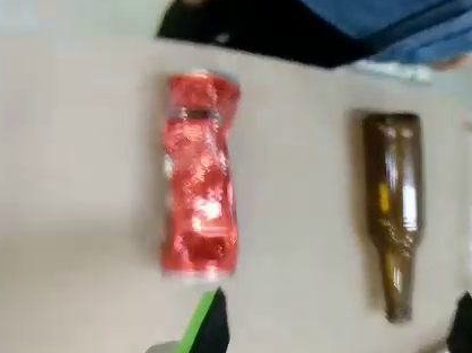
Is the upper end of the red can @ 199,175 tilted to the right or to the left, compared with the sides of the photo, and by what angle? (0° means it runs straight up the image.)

to the left by 1 deg

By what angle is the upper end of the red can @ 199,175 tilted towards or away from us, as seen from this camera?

away from us by 6 deg

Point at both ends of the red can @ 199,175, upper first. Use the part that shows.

199,71 and 204,279

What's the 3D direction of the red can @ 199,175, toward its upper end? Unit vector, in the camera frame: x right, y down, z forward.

x=-0.03, y=-1.00, z=0.09

